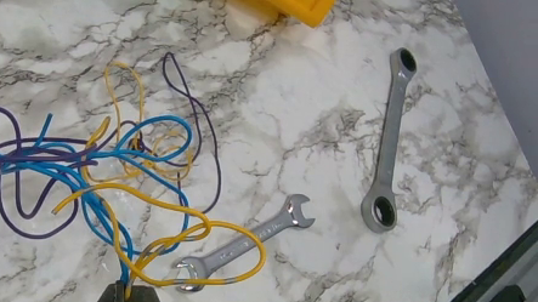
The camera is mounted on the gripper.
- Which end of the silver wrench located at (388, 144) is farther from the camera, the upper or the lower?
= Upper
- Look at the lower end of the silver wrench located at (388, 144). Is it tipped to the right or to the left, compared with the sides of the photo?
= Left
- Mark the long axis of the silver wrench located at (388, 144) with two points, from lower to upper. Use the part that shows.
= (373, 231) and (404, 49)
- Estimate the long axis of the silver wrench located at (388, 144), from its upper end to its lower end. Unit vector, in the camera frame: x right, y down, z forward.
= [-0.22, 0.73, -0.64]
